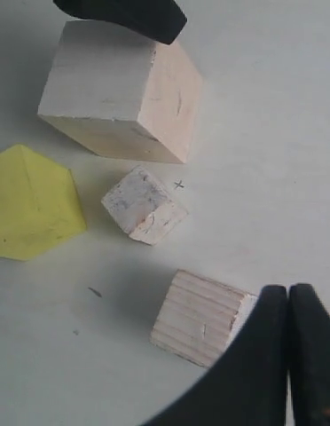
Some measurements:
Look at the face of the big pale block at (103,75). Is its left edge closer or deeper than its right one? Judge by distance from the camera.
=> Deeper.
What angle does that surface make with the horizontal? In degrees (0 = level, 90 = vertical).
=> 1°.
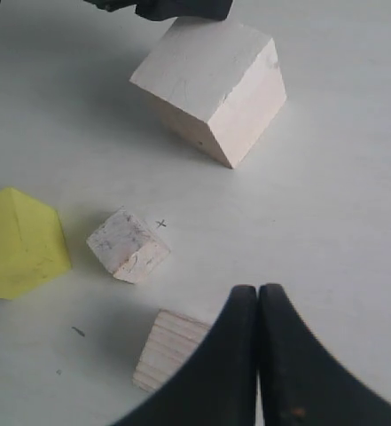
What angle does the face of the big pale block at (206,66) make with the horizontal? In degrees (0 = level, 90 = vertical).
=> 3°.
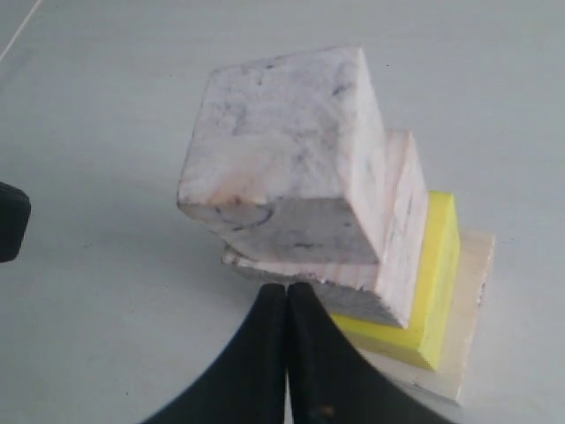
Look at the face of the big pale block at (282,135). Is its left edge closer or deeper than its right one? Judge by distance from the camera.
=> Deeper.
